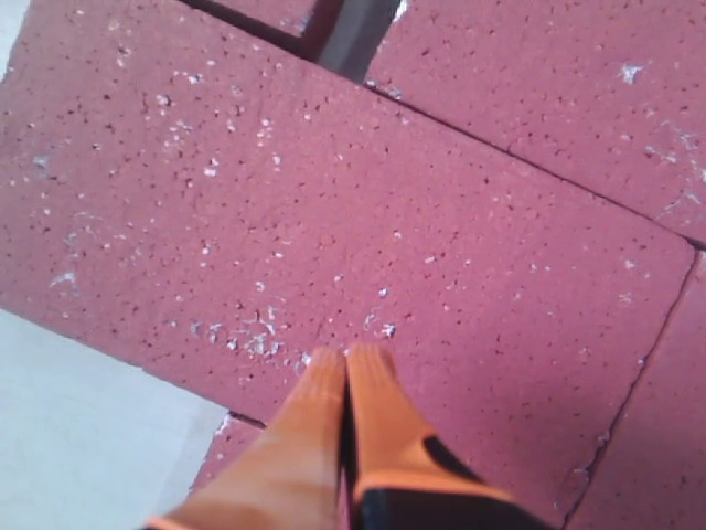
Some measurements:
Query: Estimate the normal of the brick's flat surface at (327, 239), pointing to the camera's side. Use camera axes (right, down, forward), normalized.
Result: x=-0.01, y=0.11, z=-0.99
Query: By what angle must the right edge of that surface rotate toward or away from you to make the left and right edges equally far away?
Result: Turn it away from me by 3°
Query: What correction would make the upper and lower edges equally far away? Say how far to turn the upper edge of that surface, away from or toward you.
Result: Turn it away from me by 4°
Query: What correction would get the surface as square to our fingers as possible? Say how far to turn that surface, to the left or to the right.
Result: Turn it to the right by 2°
